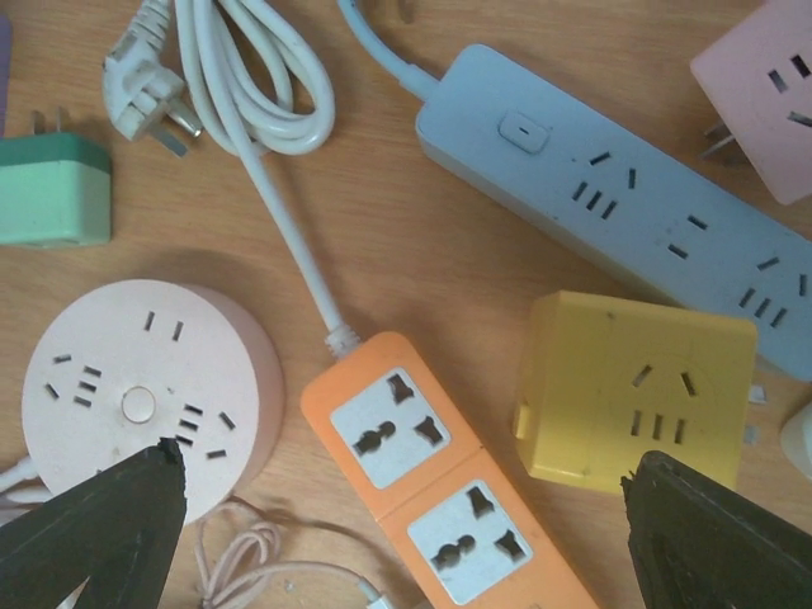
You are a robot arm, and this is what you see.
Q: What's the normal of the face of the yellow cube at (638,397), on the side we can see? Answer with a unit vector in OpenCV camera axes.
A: (-0.09, -0.05, -0.99)
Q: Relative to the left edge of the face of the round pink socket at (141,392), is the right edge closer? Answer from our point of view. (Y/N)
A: Y
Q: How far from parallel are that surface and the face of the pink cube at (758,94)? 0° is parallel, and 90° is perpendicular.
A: 47°
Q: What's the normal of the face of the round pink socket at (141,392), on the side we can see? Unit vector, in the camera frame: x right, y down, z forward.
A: (-0.09, -0.05, -0.99)
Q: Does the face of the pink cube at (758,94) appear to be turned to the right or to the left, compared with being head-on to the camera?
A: To the left
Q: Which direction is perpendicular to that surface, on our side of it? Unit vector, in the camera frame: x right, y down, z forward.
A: (-0.70, 0.33, -0.64)
